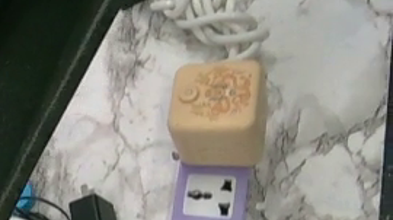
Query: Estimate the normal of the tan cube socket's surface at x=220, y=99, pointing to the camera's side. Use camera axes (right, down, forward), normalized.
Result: [-0.16, -0.51, -0.84]
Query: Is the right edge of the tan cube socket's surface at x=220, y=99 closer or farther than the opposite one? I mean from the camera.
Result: Closer
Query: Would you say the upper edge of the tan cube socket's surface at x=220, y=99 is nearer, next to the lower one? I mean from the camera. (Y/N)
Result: N
